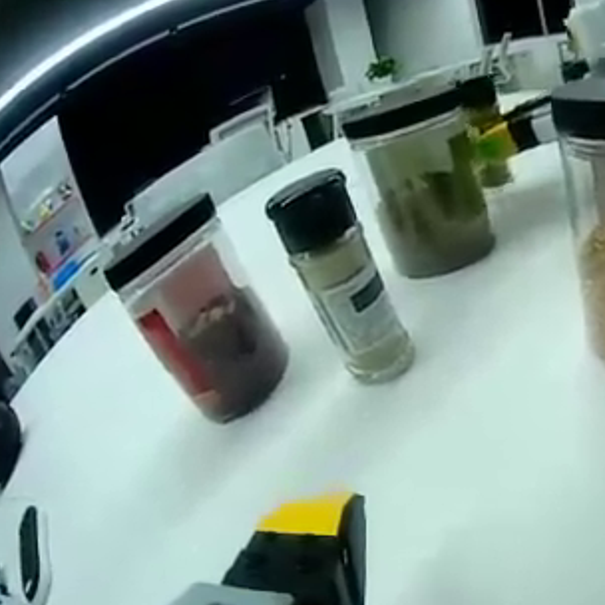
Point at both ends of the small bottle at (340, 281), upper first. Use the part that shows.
(297, 180) and (390, 379)
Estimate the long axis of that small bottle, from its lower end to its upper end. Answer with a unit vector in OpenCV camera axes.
[-0.46, -0.80, -0.38]
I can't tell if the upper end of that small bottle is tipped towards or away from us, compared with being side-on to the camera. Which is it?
Towards.
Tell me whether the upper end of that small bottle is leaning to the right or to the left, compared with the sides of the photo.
Left.
